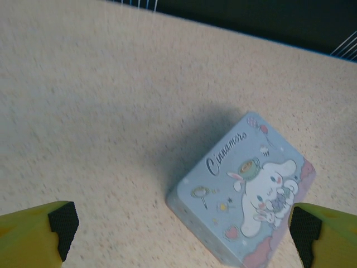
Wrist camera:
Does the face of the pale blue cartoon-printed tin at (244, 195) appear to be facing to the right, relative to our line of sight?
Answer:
yes
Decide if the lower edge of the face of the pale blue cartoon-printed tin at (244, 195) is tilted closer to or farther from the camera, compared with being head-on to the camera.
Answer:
closer
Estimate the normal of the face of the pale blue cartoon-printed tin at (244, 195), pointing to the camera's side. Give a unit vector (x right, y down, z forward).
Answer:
(0.25, -0.43, -0.87)
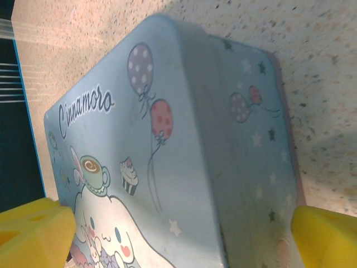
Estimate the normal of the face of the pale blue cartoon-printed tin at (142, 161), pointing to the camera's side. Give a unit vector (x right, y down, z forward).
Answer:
(-0.72, 0.15, -0.68)
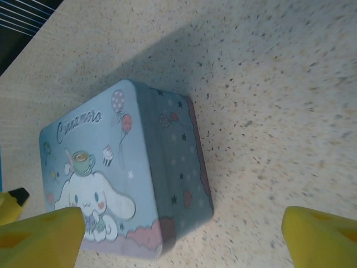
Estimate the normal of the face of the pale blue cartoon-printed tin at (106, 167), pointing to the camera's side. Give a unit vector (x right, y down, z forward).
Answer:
(-0.60, -0.01, -0.80)
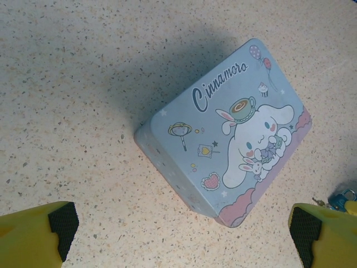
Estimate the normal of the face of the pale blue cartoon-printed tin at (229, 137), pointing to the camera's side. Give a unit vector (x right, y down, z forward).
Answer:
(0.39, -0.15, -0.91)
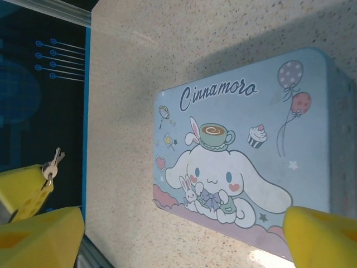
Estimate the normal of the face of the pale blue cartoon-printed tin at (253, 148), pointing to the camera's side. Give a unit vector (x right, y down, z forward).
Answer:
(-0.77, -0.02, -0.63)
